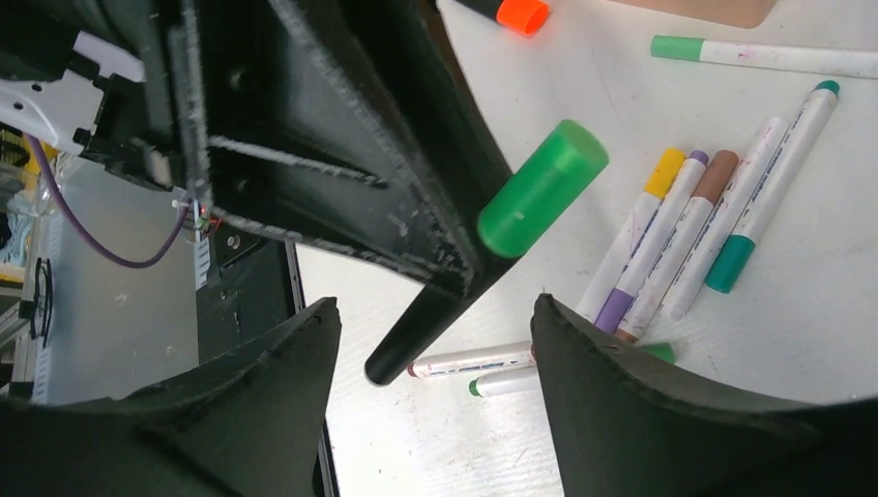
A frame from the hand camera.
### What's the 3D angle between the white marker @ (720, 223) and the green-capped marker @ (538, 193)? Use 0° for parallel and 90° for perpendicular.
27°

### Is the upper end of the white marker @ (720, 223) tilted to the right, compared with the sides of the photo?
yes

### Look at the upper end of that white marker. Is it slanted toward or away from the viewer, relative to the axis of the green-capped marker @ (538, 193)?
away

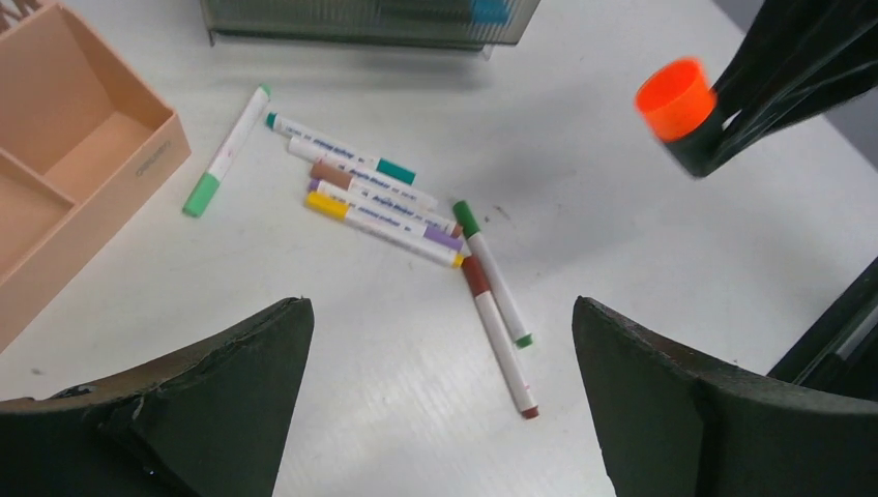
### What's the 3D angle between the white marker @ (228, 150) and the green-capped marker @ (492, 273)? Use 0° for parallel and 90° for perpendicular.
37°

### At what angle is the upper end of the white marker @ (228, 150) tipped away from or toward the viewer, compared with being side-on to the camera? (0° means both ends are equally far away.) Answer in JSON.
{"direction": "away", "degrees": 30}

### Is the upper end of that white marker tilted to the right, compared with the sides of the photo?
yes

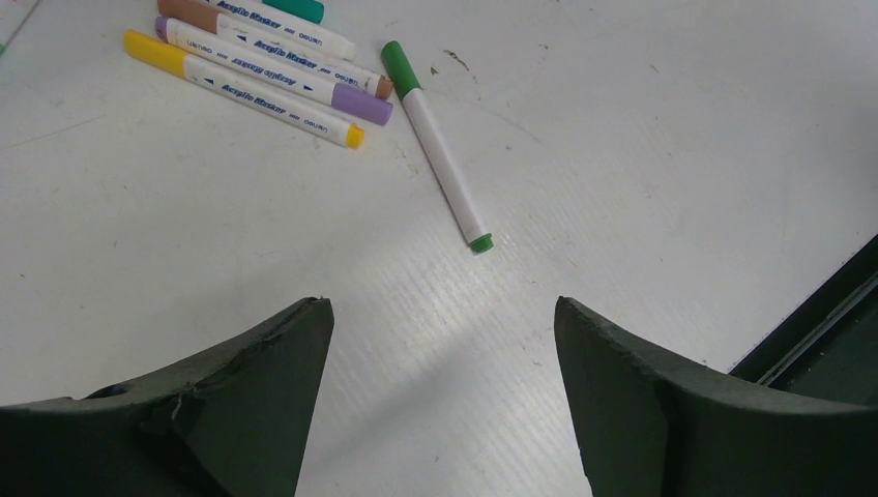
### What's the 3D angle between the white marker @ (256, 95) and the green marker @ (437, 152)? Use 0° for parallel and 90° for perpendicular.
44°

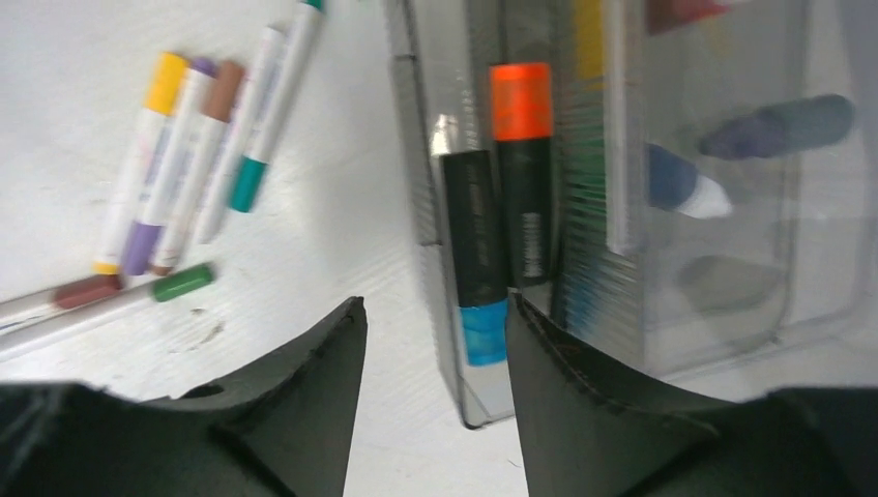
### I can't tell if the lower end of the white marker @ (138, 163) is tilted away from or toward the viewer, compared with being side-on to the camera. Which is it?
away

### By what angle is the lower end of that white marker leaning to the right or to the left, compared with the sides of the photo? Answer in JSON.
{"direction": "left", "degrees": 19}

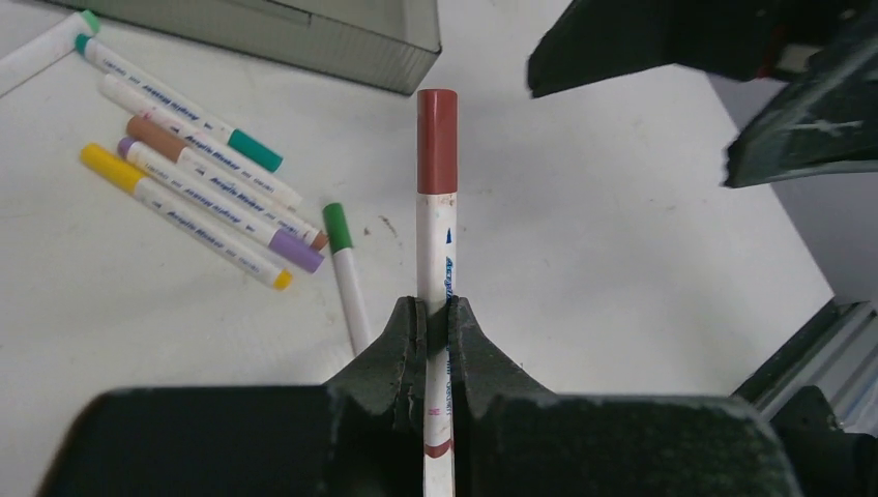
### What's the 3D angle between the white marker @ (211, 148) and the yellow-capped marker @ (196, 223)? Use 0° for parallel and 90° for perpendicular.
3°

